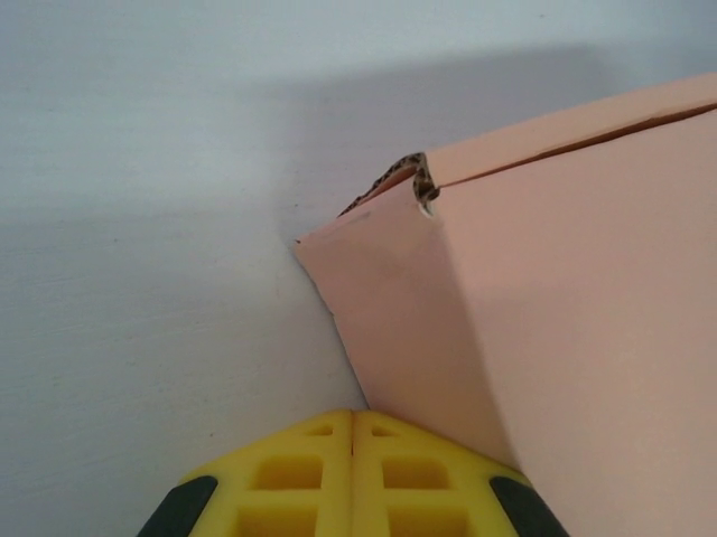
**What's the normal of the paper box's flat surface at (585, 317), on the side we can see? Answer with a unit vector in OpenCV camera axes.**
(0.29, -0.06, -0.95)

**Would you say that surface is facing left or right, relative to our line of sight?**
right

